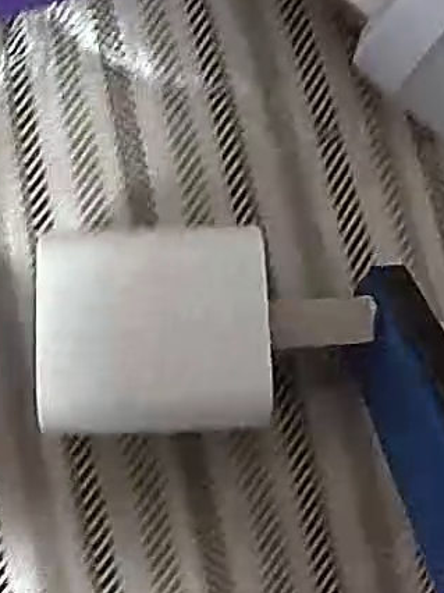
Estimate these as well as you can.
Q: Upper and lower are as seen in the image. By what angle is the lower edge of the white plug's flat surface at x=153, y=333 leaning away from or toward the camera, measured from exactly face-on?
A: 0°
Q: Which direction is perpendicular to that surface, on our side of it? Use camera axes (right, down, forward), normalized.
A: (0.02, -0.04, -1.00)
